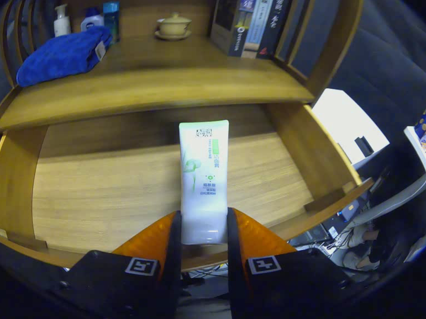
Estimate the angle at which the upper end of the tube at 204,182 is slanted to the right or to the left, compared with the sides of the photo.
0°

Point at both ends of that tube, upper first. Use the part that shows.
204,119 and 204,244

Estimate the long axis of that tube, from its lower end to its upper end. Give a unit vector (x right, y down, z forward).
(-0.01, -0.98, 0.21)

